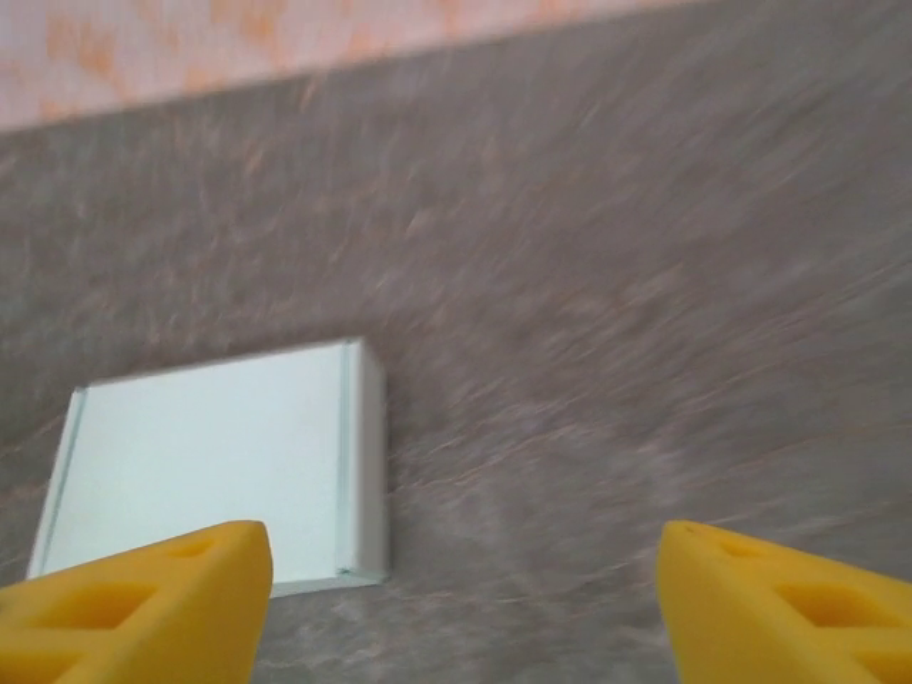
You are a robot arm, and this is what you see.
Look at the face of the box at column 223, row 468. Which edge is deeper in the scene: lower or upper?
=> upper
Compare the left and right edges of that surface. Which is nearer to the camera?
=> right
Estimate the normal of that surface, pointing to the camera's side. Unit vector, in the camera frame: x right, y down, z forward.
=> (-0.22, -0.42, -0.88)
